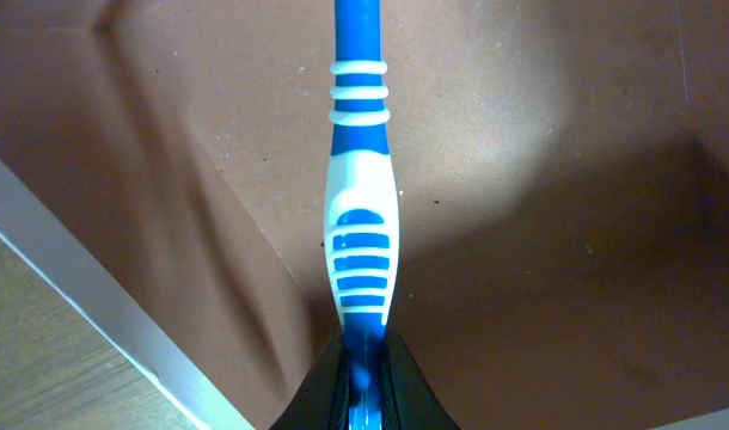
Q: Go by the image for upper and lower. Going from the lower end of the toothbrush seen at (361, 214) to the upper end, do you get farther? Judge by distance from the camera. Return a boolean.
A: False
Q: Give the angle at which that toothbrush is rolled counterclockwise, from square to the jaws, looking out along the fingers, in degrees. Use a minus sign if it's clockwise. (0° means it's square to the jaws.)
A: 2
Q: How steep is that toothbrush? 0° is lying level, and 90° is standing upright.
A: 15°.
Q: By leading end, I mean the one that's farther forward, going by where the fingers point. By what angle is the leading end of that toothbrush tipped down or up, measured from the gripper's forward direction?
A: Up by 75°.
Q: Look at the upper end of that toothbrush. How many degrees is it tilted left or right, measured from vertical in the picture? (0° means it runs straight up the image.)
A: Left by 2°.
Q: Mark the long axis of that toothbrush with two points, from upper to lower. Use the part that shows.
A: (354, 0) and (367, 428)
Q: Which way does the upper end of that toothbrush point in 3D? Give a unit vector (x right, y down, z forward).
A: (-0.03, -0.98, -0.19)
